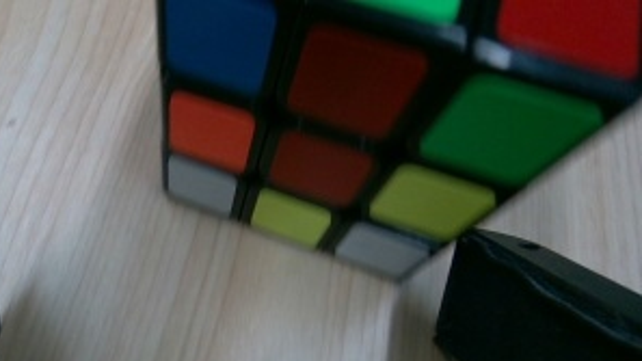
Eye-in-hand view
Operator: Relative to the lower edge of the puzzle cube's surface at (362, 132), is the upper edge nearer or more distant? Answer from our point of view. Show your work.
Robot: Normal (right, down, forward): [-0.22, 0.77, -0.60]
Result: nearer
